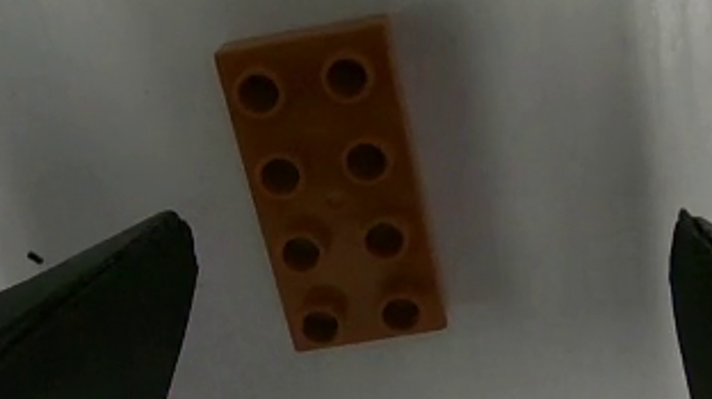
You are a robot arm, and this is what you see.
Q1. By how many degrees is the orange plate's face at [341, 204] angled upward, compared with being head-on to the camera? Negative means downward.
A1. -23

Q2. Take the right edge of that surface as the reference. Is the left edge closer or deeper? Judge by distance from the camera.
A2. Deeper.

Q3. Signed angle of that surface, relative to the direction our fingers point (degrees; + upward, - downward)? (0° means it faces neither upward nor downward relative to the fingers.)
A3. 32

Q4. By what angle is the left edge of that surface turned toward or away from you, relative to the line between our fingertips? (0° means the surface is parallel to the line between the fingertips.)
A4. 0°.

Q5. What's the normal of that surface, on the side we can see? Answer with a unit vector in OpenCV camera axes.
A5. x=-0.12, y=0.39, z=-0.91

